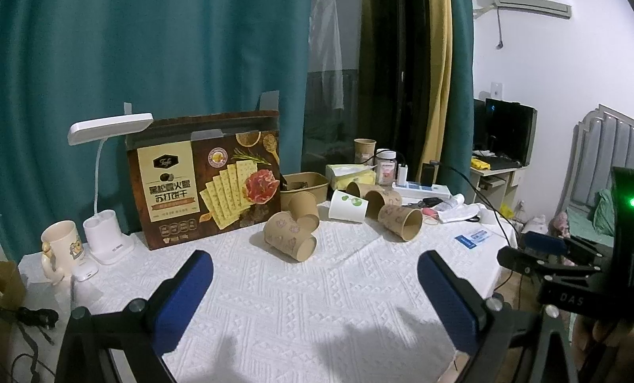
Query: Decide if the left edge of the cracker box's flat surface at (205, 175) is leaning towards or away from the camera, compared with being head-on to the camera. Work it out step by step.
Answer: Normal (right, down, forward): (0.60, 0.30, -0.74)
Result: Towards.
